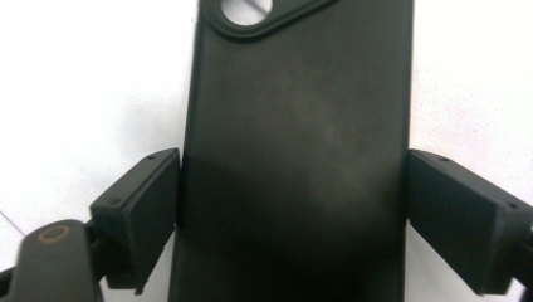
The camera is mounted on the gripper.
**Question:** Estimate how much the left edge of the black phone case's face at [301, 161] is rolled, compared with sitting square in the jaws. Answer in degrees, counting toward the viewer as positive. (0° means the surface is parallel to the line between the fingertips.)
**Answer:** -2

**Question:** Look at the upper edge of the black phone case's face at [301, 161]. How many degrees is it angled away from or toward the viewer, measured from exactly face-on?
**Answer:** 1 degree away

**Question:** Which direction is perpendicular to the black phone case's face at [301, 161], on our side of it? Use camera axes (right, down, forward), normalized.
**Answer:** (-0.02, -0.05, -1.00)

